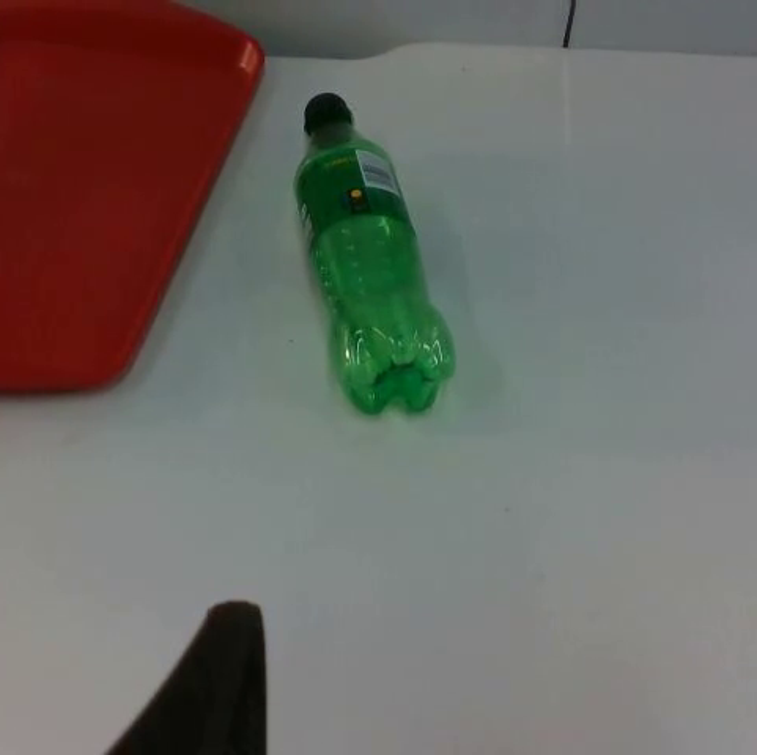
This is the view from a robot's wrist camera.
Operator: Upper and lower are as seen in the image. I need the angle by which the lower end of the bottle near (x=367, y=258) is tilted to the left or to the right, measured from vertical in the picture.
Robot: 16 deg to the right
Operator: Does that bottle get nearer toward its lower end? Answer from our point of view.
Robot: yes
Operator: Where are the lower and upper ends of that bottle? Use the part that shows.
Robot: (x=411, y=413) and (x=320, y=94)
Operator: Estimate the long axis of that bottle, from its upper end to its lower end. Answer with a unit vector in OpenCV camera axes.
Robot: x=0.22, y=0.81, z=-0.55
